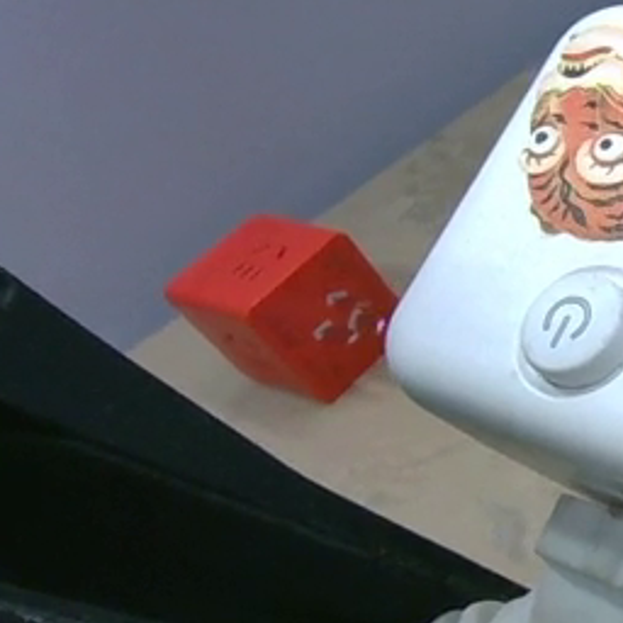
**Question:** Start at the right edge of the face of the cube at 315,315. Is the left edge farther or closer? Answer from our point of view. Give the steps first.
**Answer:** Normal (right, down, forward): [0.49, 0.20, -0.85]
Result: closer

